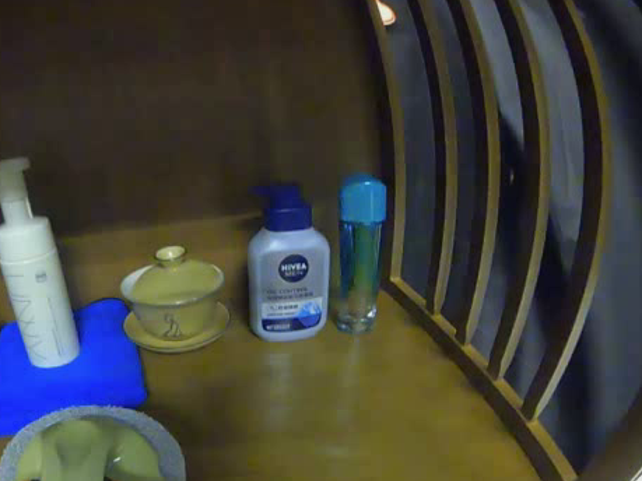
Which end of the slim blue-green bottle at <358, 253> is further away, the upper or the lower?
lower
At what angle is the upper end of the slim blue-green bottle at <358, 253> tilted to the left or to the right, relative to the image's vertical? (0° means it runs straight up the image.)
4 deg right
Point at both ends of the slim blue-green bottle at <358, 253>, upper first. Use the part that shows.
<360, 174> and <348, 333>
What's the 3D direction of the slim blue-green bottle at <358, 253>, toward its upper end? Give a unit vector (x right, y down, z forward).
(0.04, -0.93, -0.37)
